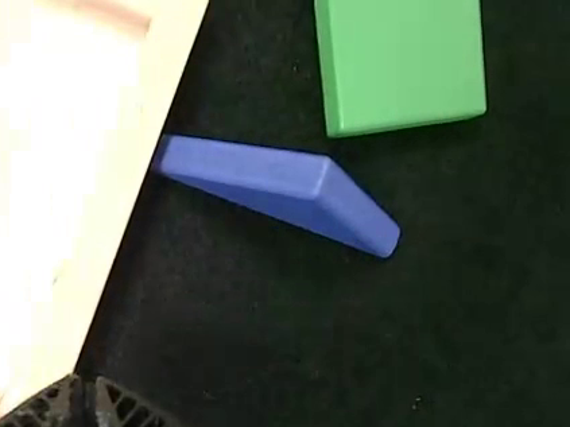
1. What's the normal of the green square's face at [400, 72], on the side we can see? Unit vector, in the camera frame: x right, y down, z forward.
(0.31, -0.03, -0.95)
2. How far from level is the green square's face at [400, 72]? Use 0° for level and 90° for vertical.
1°.
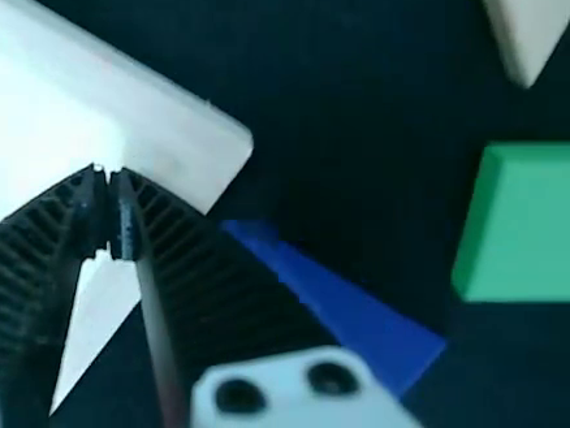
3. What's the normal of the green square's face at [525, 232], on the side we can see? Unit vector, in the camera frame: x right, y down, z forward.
(0.20, 0.54, -0.82)
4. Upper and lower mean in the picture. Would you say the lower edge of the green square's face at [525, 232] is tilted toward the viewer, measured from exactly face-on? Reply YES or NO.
NO
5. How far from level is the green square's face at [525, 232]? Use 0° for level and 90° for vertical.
1°.
